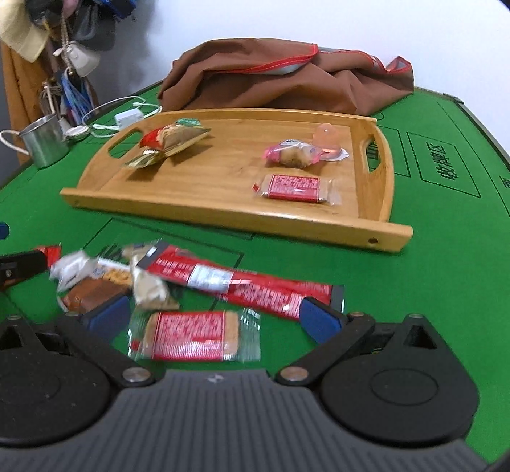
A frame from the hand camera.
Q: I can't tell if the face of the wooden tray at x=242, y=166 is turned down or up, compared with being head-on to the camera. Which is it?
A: Up.
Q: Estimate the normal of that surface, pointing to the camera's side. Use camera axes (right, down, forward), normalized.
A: x=-0.06, y=-0.71, z=-0.71
